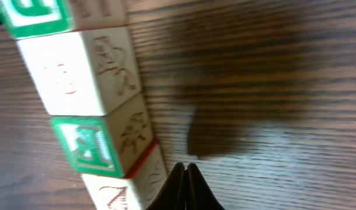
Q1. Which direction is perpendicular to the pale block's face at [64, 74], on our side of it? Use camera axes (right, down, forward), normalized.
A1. x=-0.31, y=0.40, z=-0.86

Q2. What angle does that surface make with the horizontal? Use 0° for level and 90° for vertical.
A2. 1°

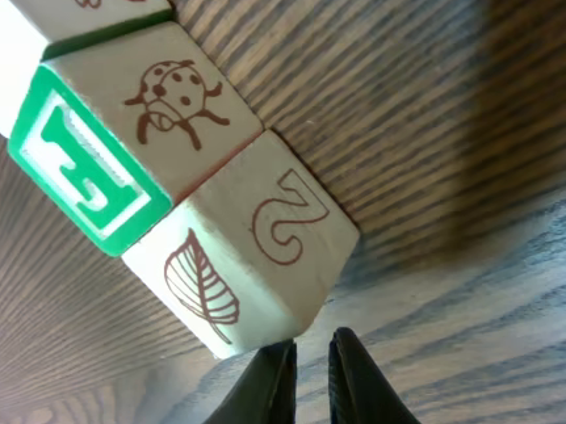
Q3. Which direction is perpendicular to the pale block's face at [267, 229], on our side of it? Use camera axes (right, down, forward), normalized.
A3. x=0.56, y=-0.35, z=-0.76

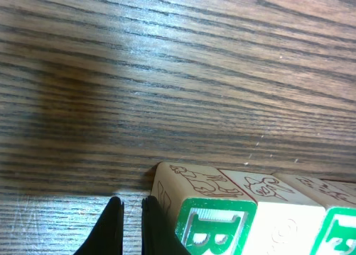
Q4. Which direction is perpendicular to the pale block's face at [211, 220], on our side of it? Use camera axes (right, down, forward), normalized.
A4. x=0.33, y=0.21, z=-0.92

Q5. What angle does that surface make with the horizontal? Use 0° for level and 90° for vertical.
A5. 3°

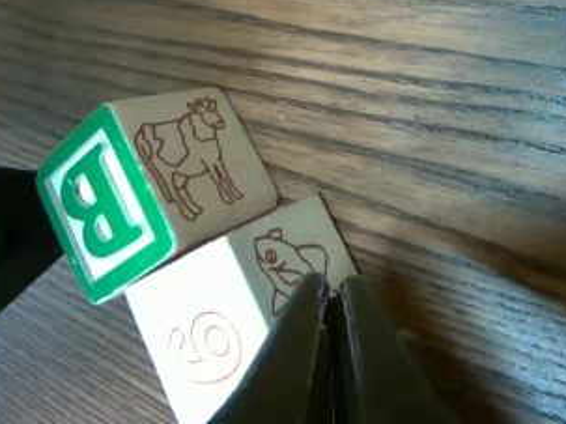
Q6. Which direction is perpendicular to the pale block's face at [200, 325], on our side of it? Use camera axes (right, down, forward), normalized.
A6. x=-0.56, y=0.19, z=-0.81

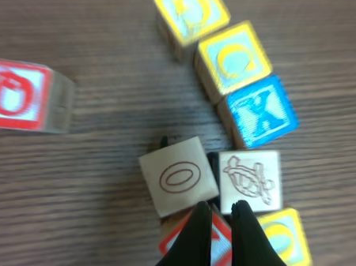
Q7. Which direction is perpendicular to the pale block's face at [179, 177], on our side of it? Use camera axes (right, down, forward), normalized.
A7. x=-0.03, y=-0.02, z=-1.00

